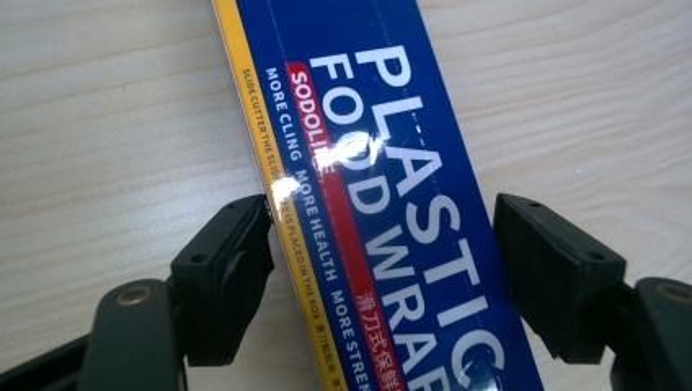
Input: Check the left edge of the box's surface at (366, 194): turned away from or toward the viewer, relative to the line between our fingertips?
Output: Toward.
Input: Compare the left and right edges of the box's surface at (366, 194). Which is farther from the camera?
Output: Right.
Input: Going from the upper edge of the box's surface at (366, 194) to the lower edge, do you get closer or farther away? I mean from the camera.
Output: Closer.
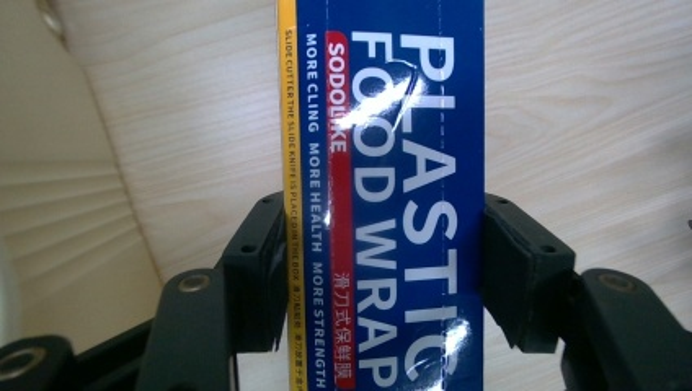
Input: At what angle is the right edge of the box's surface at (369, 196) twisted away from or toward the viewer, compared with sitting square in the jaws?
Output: Away by 6°.
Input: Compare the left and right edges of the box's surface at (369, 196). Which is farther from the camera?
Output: Right.
